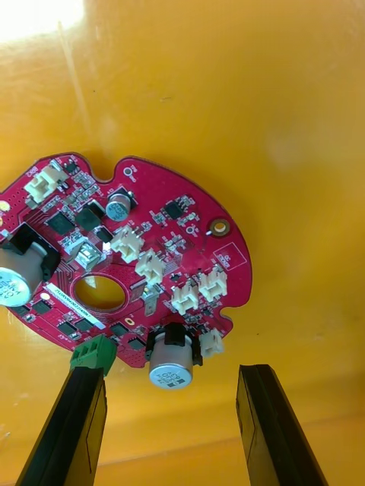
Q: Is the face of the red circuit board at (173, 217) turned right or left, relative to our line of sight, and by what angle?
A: left by 2 degrees
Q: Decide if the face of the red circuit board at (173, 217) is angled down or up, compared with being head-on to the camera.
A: down
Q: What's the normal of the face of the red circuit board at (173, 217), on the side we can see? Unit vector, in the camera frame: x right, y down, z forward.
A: (-0.01, 0.58, -0.81)
